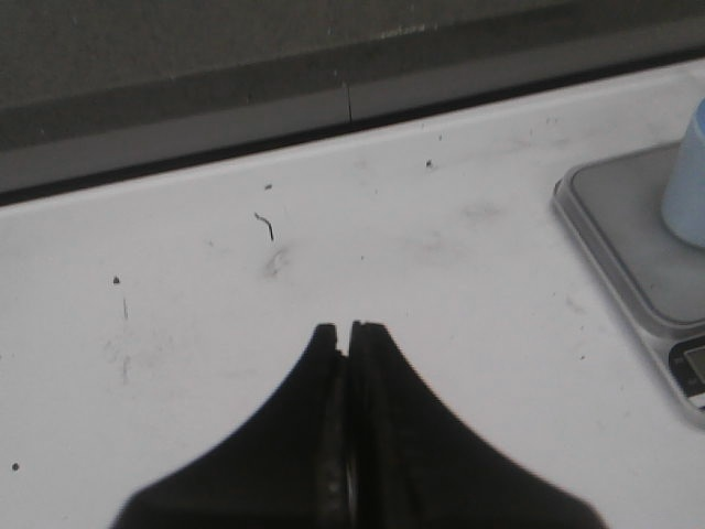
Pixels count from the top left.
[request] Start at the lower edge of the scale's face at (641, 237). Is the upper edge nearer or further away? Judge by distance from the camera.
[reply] Further away.
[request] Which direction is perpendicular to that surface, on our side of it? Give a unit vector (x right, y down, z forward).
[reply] x=-0.09, y=-0.57, z=-0.82
